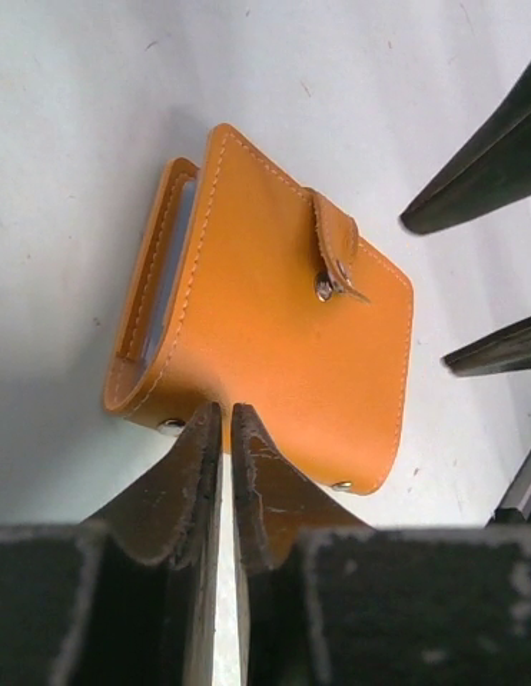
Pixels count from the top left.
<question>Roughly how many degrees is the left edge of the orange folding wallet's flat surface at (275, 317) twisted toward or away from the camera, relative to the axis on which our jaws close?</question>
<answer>44° toward</answer>
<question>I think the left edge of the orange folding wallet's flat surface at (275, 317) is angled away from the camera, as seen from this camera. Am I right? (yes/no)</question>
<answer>no</answer>
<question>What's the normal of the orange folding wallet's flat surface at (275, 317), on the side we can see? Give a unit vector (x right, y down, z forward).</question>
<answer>[0.73, -0.06, -0.68]</answer>
